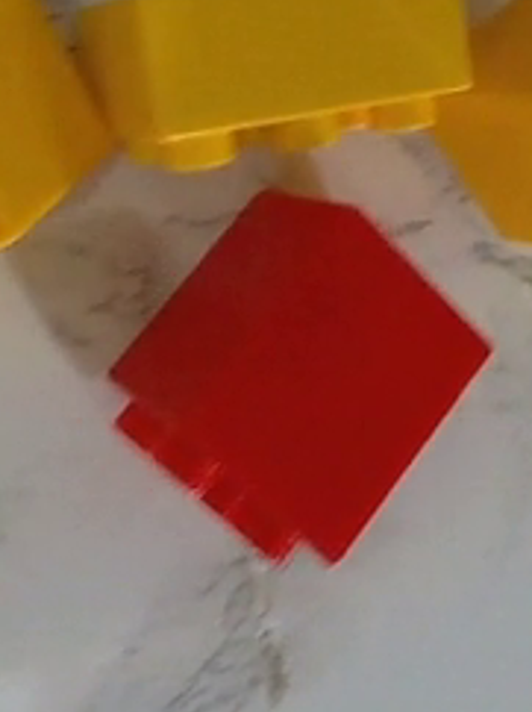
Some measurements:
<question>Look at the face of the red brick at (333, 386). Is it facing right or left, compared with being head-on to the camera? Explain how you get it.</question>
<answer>Normal (right, down, forward): x=0.40, y=0.19, z=-0.90
Result: right</answer>
